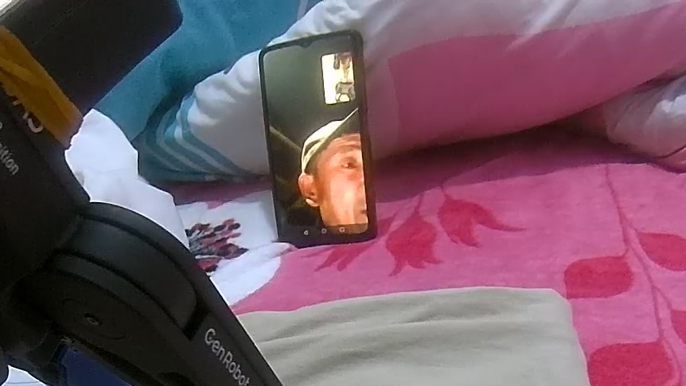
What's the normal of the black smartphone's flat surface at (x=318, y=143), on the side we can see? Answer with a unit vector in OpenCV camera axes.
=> [-0.33, 0.07, -0.94]
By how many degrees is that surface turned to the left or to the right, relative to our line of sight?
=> 21 degrees to the left
